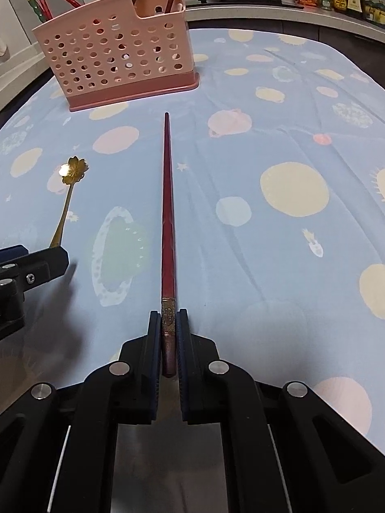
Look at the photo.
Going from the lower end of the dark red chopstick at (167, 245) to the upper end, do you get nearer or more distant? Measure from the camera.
More distant
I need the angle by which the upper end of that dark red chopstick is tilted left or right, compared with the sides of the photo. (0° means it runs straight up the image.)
Left by 1°
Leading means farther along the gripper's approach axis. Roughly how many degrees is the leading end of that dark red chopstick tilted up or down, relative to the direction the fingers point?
Up by 44°
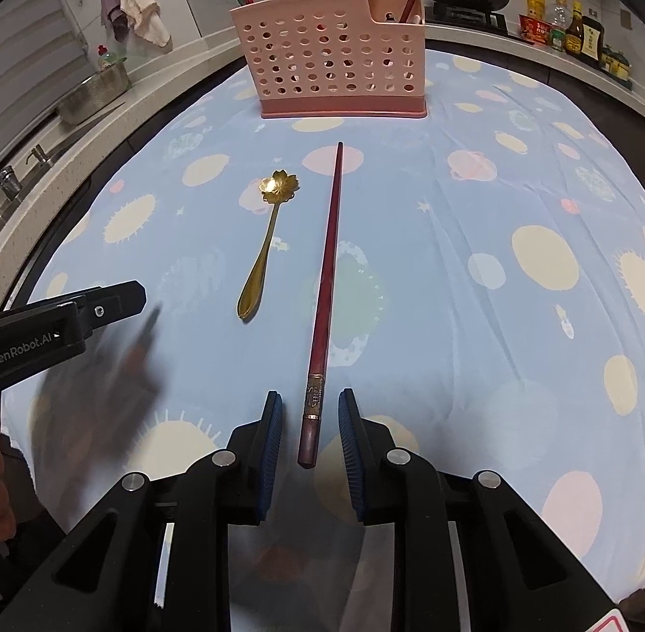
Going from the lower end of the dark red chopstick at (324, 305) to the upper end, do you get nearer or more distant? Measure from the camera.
More distant
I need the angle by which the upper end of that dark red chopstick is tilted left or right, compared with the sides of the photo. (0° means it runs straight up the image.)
Right by 6°
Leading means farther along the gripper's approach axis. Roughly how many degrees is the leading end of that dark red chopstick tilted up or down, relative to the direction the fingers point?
Up by 48°
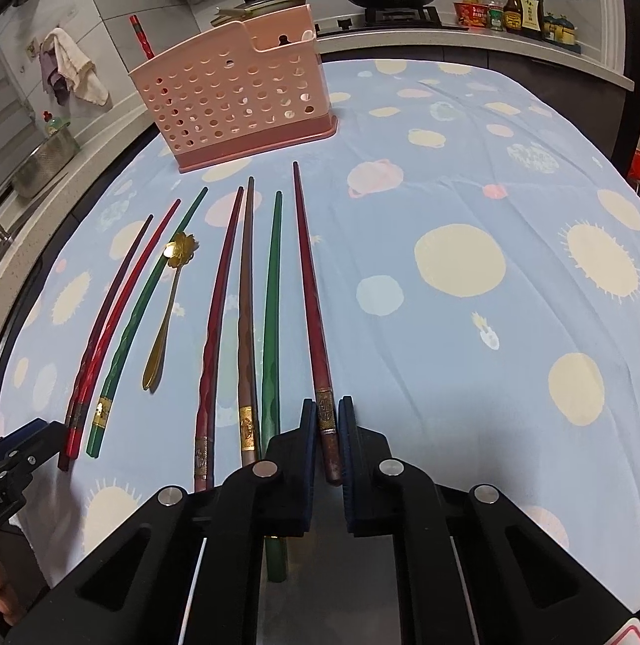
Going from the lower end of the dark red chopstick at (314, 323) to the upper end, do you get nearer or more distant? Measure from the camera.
More distant
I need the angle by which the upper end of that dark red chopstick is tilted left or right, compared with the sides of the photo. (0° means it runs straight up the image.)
Left by 7°
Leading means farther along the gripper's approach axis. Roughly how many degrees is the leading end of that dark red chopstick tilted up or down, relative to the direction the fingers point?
Up by 44°
